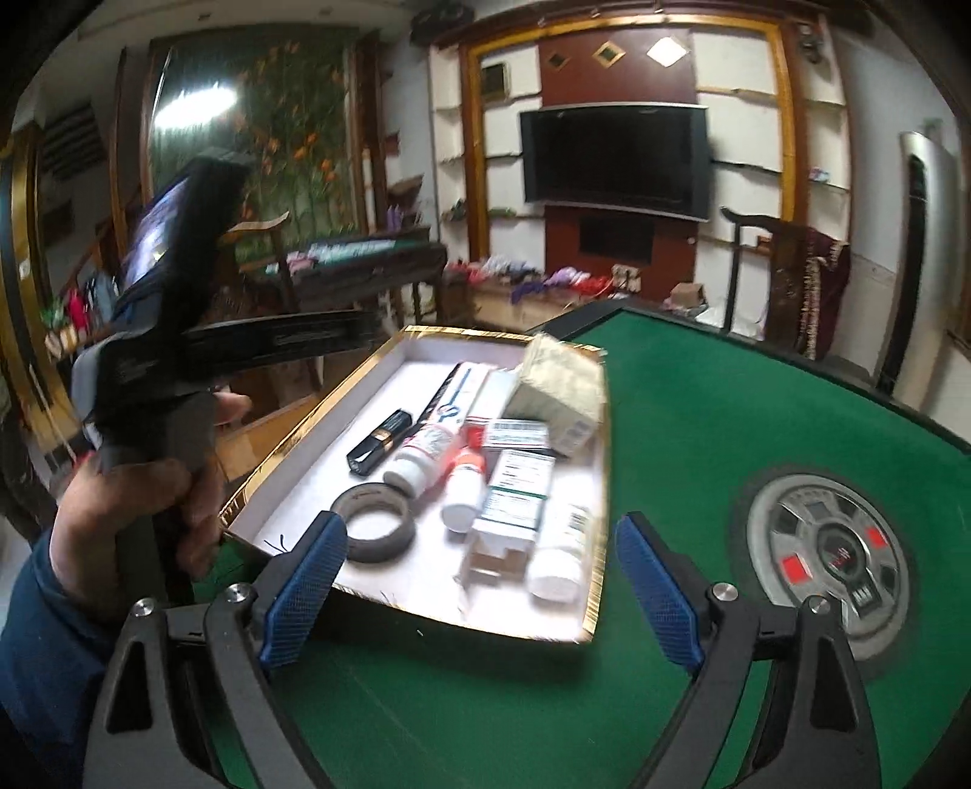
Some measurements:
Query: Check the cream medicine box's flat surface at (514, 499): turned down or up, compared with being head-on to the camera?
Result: up
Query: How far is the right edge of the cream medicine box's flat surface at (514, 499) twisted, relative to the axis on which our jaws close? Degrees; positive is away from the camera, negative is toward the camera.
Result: 0
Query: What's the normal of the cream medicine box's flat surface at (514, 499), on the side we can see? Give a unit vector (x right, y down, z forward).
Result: (0.01, -0.86, -0.51)
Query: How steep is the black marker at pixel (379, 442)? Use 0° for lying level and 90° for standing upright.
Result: 5°
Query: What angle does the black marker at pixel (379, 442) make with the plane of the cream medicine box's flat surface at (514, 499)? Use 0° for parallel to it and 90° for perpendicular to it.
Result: 6°
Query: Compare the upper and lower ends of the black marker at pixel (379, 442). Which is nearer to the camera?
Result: lower
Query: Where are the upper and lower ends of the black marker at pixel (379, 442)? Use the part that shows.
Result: (408, 413) and (351, 472)
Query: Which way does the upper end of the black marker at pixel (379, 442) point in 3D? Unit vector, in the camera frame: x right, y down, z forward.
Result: (0.43, -0.54, 0.72)
